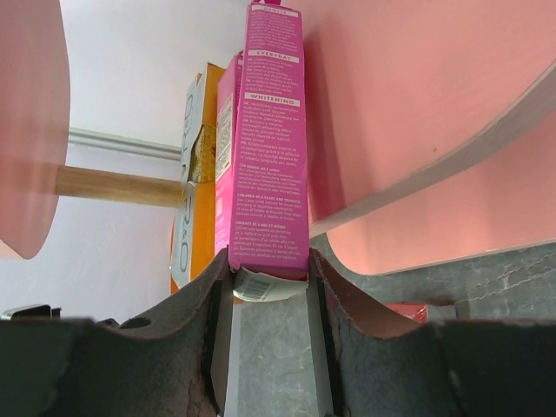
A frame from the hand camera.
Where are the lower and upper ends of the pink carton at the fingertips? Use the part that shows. 268,300 and 274,3
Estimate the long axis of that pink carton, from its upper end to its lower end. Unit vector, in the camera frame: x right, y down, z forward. (-0.01, 0.91, -0.42)
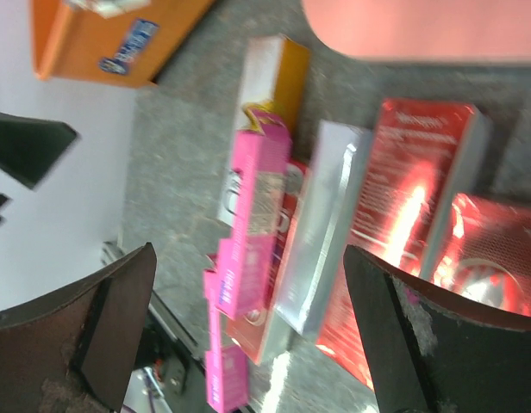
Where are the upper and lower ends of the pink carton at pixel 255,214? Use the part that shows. 270,109 and 239,319
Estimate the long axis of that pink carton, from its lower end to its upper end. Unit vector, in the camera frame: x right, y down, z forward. (0.15, -0.97, -0.17)
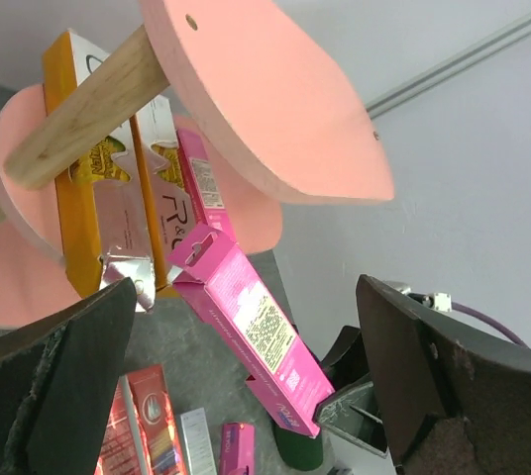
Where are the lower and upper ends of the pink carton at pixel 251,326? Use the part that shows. 324,429 and 186,232
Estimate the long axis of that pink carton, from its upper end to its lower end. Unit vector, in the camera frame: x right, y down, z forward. (0.46, 0.78, 0.42)
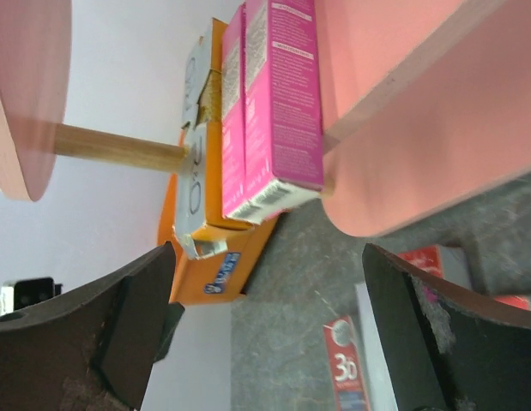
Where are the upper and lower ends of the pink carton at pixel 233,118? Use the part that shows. 232,4 and 233,217
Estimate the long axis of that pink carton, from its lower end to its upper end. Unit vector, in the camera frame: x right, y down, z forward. (-0.04, -0.95, 0.32)
